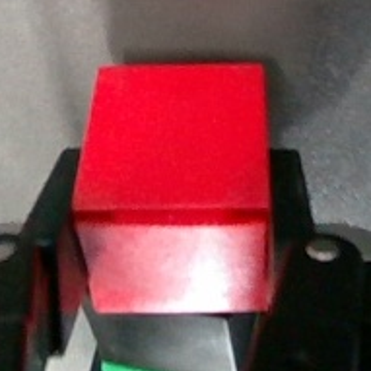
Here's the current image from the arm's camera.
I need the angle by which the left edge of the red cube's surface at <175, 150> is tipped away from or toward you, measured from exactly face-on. away by 3°
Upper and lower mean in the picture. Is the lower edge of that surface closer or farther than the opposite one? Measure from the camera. closer
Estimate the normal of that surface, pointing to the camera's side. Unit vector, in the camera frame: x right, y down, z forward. (-0.03, -0.60, -0.80)
